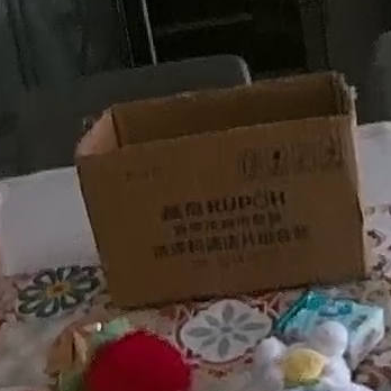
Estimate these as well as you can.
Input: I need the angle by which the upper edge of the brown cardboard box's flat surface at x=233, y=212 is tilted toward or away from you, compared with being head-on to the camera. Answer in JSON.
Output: {"direction": "toward", "degrees": 26}
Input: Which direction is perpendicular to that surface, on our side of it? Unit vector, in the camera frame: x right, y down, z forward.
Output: [-0.12, 0.41, -0.90]
